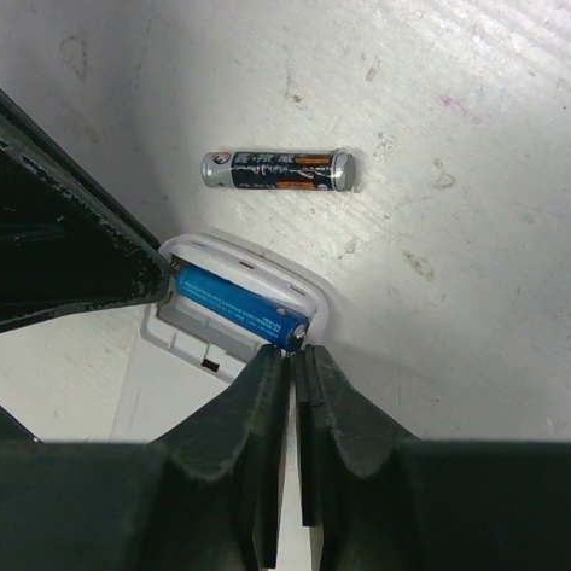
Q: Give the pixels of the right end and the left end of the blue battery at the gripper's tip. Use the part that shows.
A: x=301, y=338 and x=176, y=273
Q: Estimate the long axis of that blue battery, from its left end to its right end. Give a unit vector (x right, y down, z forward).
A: [0.87, 0.43, -0.25]
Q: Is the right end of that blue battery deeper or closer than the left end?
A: closer
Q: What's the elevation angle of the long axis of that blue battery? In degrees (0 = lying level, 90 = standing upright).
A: 2°
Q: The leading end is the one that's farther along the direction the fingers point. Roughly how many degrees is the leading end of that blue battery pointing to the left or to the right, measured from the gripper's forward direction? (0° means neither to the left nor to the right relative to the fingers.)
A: left by 61°
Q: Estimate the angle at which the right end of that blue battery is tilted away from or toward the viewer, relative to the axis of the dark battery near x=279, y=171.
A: away by 8°
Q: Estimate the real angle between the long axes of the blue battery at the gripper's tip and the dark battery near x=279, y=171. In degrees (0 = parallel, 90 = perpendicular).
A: 20°
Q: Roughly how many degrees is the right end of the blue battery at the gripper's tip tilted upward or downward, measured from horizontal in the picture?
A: down by 27°
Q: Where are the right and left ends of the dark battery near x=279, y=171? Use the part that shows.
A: x=355, y=174 and x=202, y=169
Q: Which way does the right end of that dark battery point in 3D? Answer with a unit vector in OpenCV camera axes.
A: [0.93, 0.10, -0.36]
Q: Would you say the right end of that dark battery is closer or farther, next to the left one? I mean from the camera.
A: closer
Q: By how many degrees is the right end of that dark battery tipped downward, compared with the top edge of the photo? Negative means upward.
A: 2
